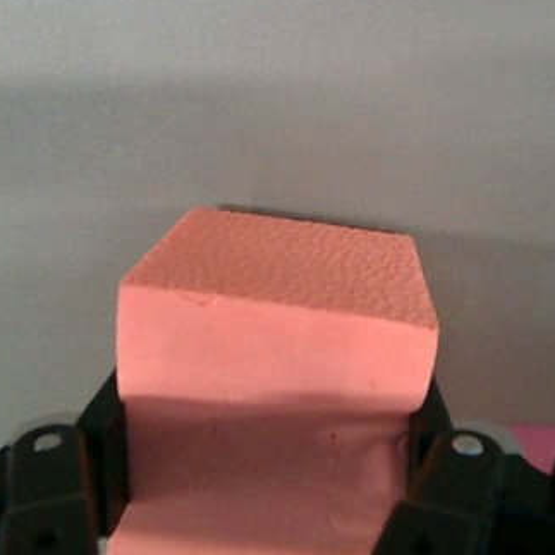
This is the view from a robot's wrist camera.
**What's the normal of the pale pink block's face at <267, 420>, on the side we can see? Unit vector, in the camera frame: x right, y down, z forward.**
x=-0.10, y=0.39, z=-0.92

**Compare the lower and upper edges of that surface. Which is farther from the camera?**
lower

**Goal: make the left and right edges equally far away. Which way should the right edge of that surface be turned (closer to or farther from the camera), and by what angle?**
turn it 8 degrees farther from the camera

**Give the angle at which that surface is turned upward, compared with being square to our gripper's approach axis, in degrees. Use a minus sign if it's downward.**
-7

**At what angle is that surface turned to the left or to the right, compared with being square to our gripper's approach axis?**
3 degrees left

